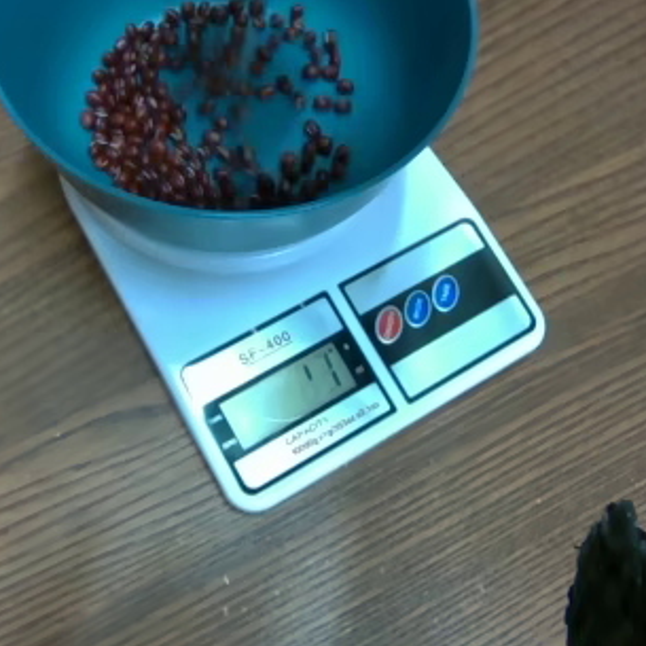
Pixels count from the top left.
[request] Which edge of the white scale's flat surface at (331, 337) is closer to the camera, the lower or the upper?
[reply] the lower edge
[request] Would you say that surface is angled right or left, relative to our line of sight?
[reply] right
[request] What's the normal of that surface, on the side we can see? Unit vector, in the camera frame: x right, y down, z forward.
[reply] [0.19, -0.25, -0.95]
